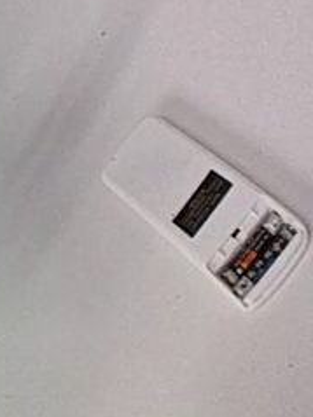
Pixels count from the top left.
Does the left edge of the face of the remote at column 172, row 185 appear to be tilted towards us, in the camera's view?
no
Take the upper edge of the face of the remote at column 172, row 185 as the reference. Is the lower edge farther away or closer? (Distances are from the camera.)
closer
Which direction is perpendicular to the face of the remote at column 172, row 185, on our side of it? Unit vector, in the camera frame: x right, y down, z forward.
x=-0.42, y=-0.41, z=-0.81
